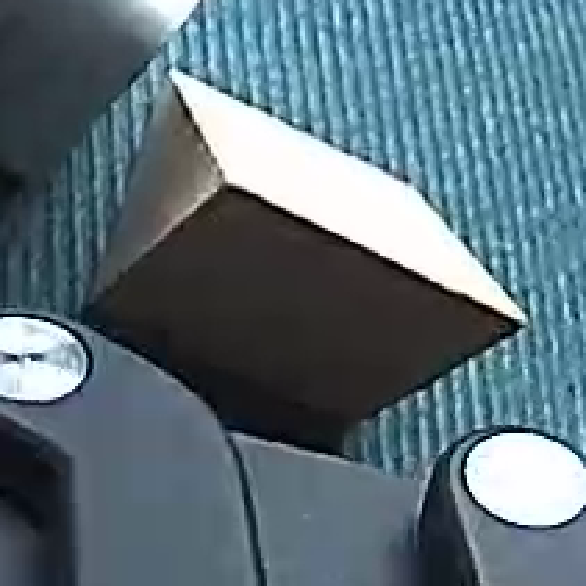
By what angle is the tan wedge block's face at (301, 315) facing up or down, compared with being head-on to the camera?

Down by 58°

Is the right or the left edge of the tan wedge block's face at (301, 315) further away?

Left

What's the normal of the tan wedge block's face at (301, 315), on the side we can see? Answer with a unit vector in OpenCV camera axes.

[-0.19, 0.83, -0.53]

